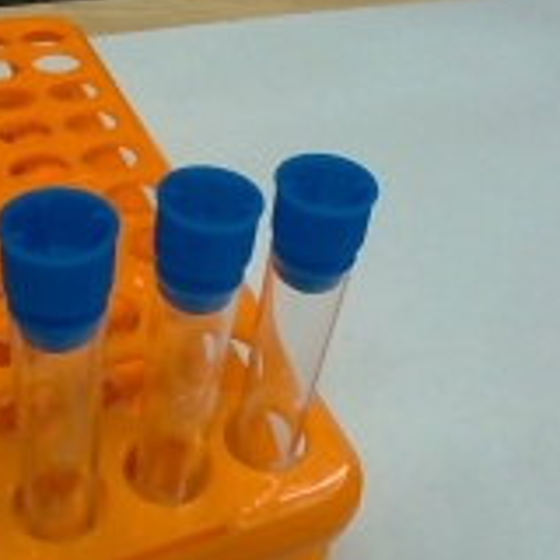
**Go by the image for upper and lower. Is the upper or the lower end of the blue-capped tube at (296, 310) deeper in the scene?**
The lower end.

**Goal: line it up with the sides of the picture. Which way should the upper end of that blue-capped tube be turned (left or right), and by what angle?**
Turn it 15° left.

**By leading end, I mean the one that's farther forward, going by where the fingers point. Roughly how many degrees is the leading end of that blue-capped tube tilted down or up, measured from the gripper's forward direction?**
67° down.

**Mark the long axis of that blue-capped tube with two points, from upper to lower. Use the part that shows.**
(336, 156) and (255, 468)

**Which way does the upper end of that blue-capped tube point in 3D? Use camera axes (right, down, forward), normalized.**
[0.16, -0.71, -0.69]

